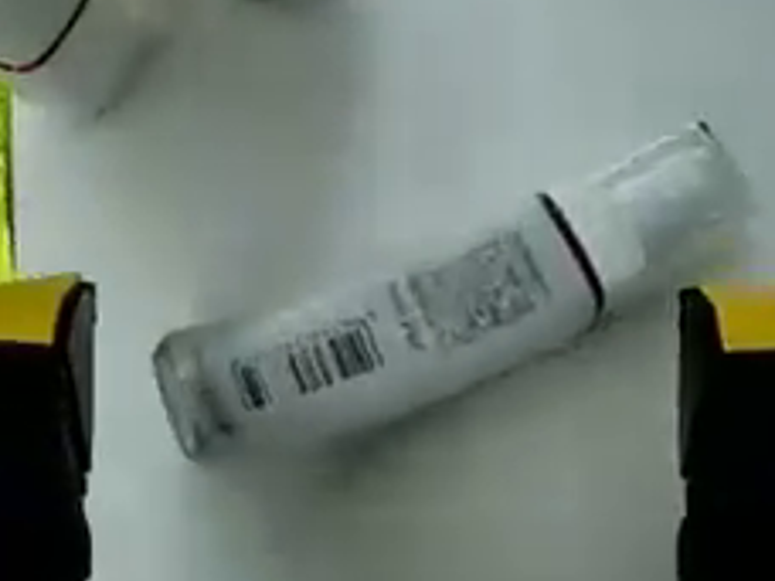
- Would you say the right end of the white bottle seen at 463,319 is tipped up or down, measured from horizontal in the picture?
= up
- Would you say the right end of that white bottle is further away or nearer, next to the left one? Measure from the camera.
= further away
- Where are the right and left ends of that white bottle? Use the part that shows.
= 739,171 and 169,425
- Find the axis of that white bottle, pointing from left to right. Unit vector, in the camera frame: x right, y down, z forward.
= (0.92, -0.38, 0.12)
